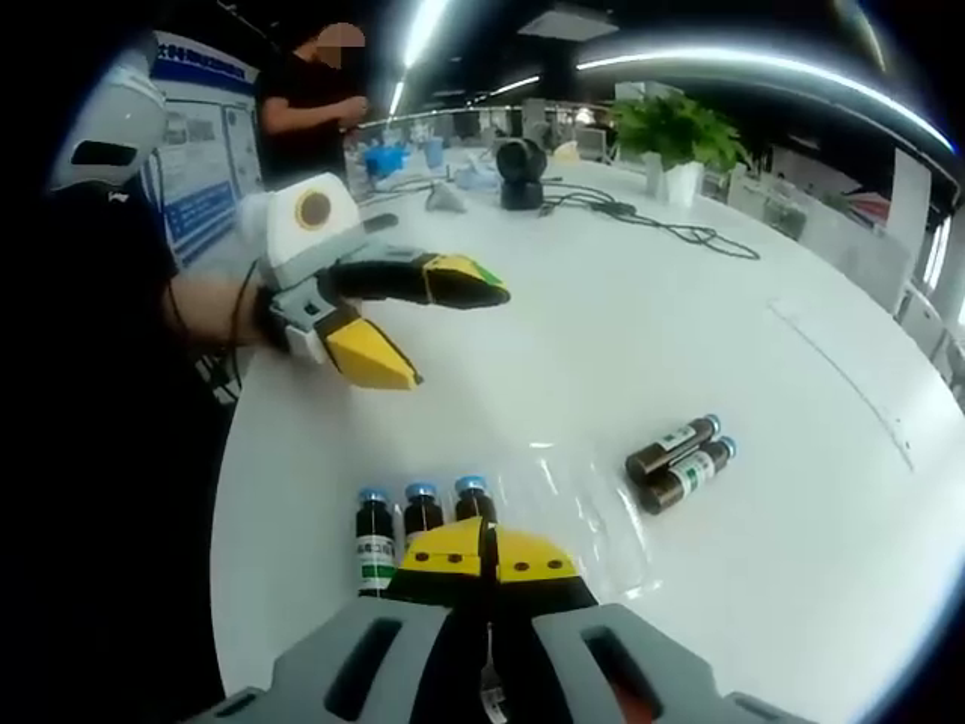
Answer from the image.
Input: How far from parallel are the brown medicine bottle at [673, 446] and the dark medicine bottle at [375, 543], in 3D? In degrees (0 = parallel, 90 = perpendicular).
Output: 84 degrees.
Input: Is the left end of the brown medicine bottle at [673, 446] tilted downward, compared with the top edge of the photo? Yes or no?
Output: Yes.
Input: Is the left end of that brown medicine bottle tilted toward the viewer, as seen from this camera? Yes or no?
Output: Yes.
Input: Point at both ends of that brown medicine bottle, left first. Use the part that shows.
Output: [626, 471] and [718, 419]
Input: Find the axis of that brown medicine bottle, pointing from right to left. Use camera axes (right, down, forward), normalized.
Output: (-0.95, 0.28, -0.14)
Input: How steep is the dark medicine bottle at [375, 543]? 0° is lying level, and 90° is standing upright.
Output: 6 degrees.
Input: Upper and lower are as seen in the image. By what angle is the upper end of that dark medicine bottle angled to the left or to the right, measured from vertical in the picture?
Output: 1 degree to the left.
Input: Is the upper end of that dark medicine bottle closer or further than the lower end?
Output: Further.
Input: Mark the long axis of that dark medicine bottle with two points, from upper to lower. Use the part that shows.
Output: [375, 489] and [377, 596]
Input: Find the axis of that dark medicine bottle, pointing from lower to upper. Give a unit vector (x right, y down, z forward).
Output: (-0.18, -0.57, 0.81)
